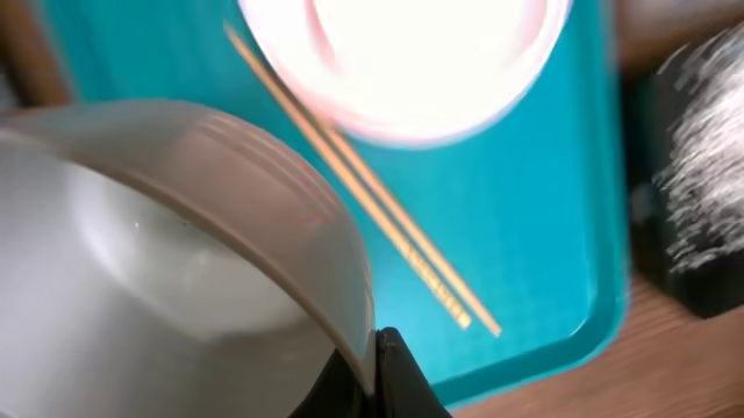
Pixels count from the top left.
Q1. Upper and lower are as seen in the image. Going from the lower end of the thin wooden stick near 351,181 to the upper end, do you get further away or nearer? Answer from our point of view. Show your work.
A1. Ends: upper 222,24; lower 469,325
Axis, lower to upper (right, down, forward): [-0.61, -0.74, -0.27]
Result: Nearer

